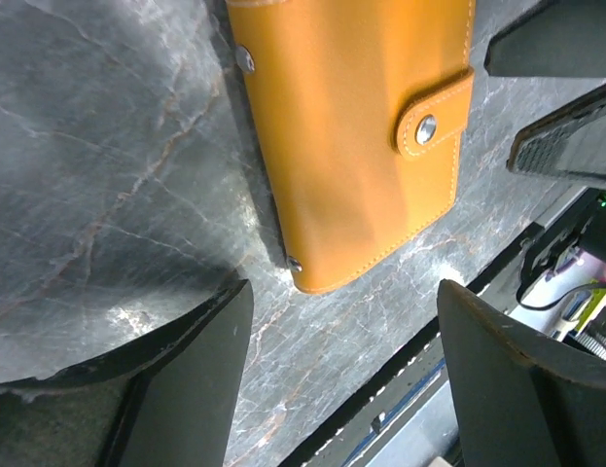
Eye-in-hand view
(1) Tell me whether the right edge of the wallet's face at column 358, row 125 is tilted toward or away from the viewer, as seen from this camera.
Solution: Away
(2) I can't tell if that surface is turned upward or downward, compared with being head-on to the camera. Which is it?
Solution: Down
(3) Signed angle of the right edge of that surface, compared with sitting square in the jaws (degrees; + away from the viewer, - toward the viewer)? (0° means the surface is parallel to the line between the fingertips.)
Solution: 38
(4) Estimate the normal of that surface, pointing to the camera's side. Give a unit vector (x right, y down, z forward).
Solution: [0.56, 0.51, -0.65]
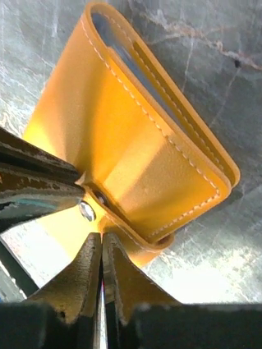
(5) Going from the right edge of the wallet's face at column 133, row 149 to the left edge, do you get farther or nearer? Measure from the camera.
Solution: Farther
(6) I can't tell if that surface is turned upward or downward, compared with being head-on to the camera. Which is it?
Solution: Down
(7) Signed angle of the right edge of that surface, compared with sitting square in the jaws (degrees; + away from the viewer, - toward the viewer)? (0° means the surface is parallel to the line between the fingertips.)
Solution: -39
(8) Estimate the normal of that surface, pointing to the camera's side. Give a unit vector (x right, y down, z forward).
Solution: [-0.59, 0.37, -0.72]
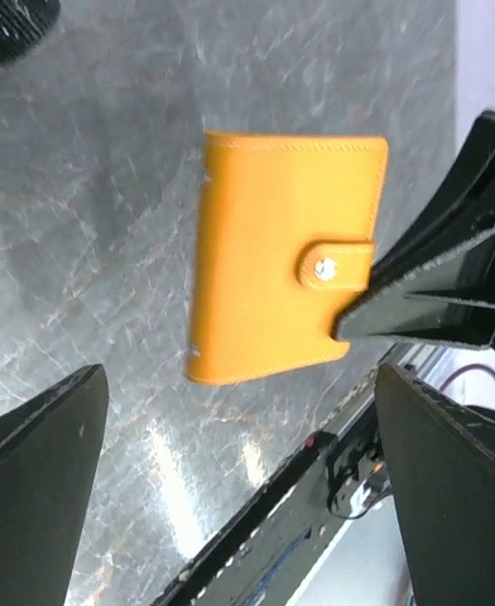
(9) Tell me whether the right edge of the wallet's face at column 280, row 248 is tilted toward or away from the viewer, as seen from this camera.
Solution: Away
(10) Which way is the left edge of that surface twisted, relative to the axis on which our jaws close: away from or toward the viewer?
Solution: Toward
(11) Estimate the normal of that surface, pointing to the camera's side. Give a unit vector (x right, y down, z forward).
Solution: [0.42, 0.41, -0.81]
